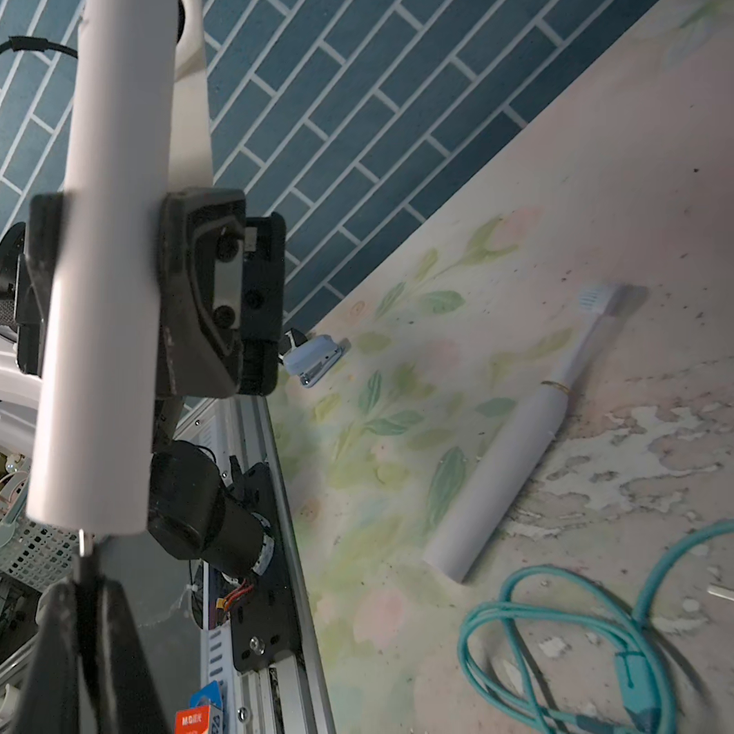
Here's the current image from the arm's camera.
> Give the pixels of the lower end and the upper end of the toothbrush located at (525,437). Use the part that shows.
(440,571) and (621,285)
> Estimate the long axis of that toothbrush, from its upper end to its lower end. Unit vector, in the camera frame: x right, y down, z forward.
x=-0.49, y=0.81, z=-0.31
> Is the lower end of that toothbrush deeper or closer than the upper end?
closer
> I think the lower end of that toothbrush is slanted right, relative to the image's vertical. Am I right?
no
